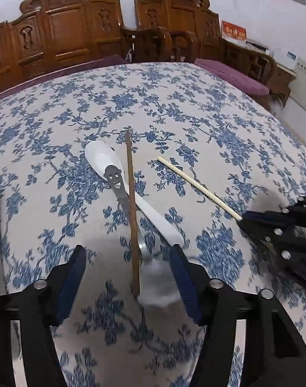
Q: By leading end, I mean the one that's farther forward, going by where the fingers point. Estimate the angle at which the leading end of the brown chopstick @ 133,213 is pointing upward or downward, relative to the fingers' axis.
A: upward by 43°
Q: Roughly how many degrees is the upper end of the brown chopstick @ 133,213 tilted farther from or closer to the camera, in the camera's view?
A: farther from the camera by 36°
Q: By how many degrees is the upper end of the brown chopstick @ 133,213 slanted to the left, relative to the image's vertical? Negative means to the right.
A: 3
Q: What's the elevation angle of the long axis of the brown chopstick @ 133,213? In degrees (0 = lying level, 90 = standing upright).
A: 0°
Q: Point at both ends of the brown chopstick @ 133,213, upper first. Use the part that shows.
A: 128,130 and 137,296
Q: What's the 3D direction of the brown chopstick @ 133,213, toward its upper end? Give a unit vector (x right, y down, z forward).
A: x=-0.11, y=-0.82, z=0.56
